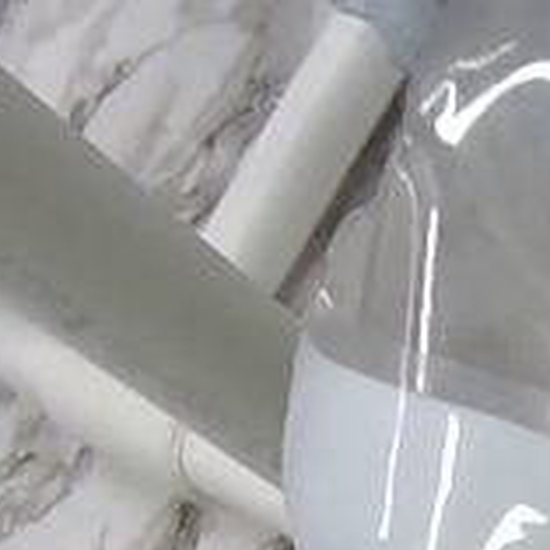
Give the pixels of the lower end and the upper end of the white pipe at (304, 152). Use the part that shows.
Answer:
(235, 267) and (376, 33)
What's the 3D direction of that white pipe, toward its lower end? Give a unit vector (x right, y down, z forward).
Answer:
(-0.54, 0.83, -0.16)
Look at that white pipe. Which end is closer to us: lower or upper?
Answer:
lower
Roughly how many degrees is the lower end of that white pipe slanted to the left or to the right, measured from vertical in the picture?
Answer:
left by 31°
